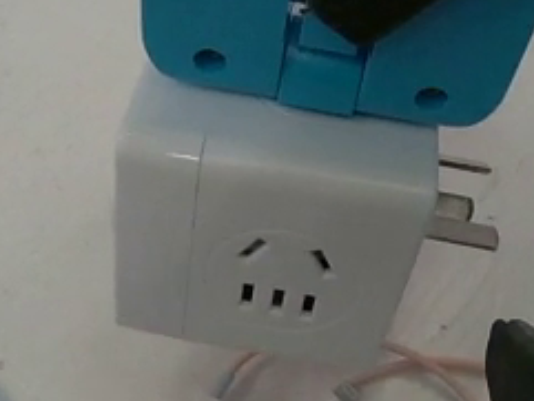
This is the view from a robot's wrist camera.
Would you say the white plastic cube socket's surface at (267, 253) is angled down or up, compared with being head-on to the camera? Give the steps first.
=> Normal (right, down, forward): (-0.12, 0.68, -0.72)
Result: down
